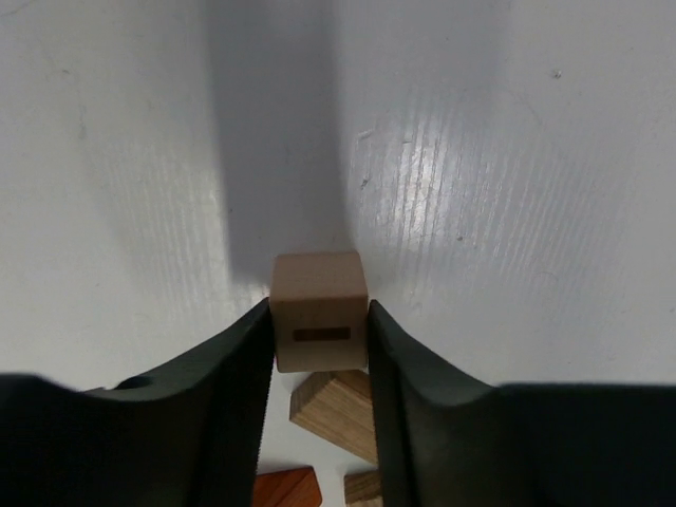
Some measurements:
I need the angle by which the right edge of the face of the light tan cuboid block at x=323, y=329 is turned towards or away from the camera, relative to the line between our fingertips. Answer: Away by 2°.
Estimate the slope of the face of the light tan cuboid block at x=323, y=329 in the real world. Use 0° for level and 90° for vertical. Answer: 3°.
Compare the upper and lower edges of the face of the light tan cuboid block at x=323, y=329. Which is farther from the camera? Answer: Lower.
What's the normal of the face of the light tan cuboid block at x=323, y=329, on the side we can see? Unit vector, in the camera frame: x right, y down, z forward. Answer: (0.02, 0.42, -0.91)
